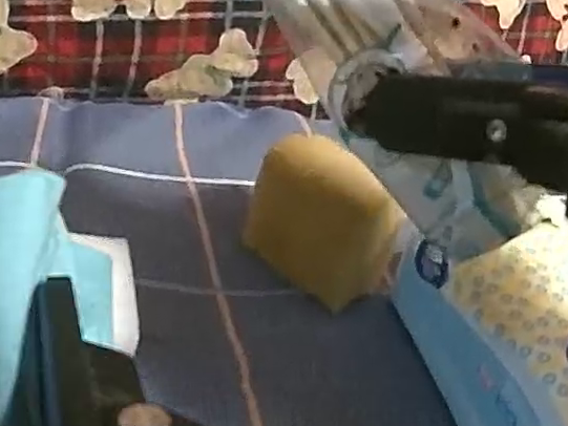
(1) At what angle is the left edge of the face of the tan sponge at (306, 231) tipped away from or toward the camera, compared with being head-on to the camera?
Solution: Away from the camera by 39 degrees
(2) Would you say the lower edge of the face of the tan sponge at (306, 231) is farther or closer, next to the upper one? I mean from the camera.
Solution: Farther
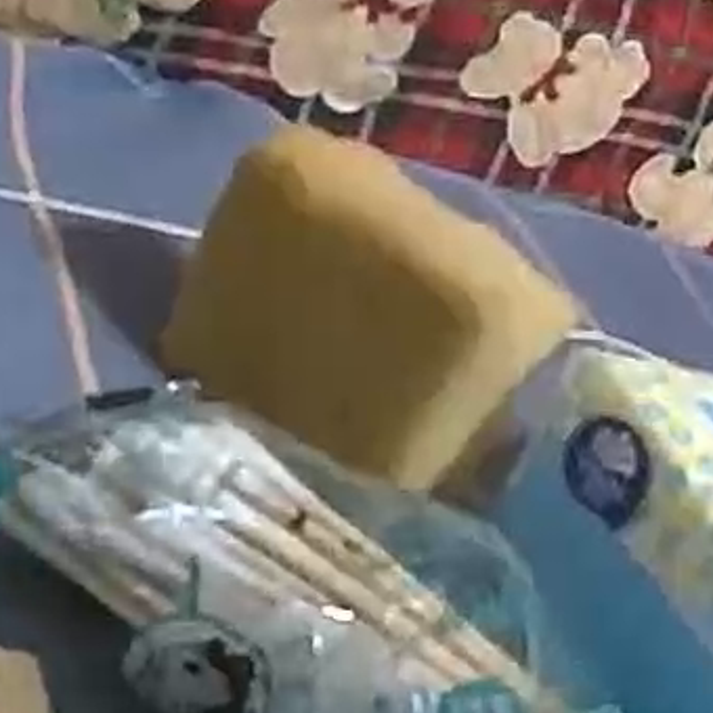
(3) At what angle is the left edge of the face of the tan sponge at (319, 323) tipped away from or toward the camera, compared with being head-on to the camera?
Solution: Away from the camera by 34 degrees
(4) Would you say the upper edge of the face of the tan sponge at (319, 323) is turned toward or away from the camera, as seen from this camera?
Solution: Toward the camera
